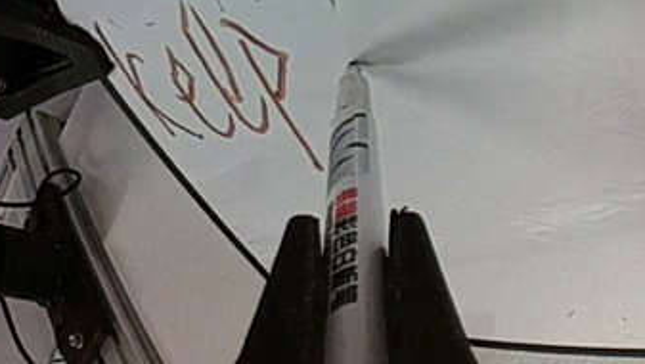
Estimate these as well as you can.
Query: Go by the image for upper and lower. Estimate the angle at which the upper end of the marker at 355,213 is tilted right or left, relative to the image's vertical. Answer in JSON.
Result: {"direction": "left", "degrees": 1}
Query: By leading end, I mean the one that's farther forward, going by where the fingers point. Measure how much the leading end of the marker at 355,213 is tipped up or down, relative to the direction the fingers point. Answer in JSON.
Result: {"direction": "down", "degrees": 23}
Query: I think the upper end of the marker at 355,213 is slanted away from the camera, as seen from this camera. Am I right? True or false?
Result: true
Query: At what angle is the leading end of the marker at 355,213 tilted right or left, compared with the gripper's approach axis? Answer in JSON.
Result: {"direction": "left", "degrees": 1}
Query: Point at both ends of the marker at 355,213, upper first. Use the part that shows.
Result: 353,64 and 356,363
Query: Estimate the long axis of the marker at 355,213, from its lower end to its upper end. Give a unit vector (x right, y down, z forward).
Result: x=0.04, y=-0.45, z=0.89
